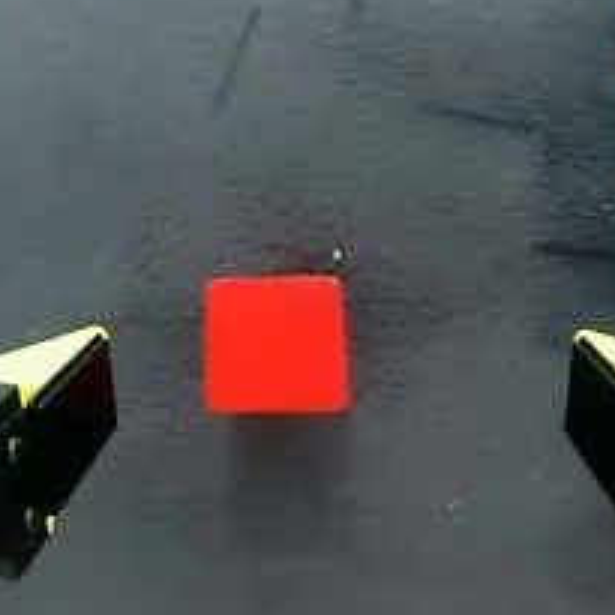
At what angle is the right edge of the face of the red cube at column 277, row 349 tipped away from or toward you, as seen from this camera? toward me by 7°
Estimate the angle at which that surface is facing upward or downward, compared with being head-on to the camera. upward by 7°
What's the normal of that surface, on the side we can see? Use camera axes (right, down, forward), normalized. (-0.07, -0.19, -0.98)
